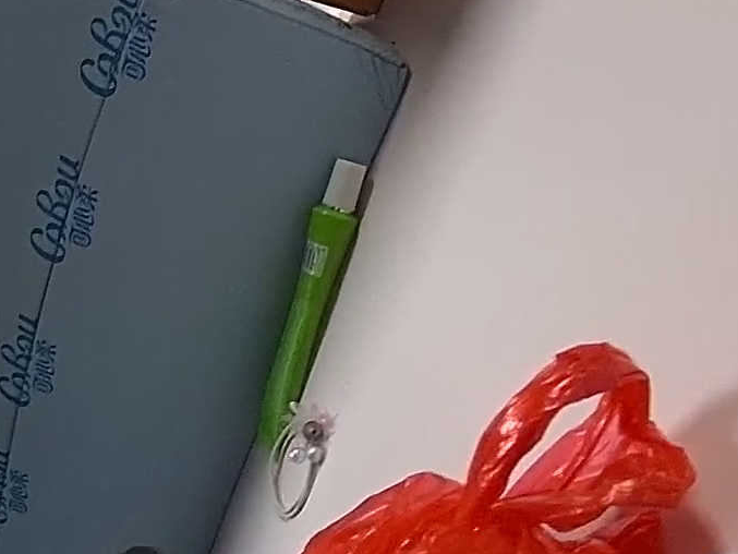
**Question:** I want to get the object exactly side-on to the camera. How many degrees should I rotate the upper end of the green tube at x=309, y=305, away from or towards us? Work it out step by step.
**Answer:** Ends: upper x=354, y=162; lower x=267, y=448
Axis, lower to upper (right, down, forward): (0.30, -0.94, -0.15)
Result: Turn it away from us by 12 degrees

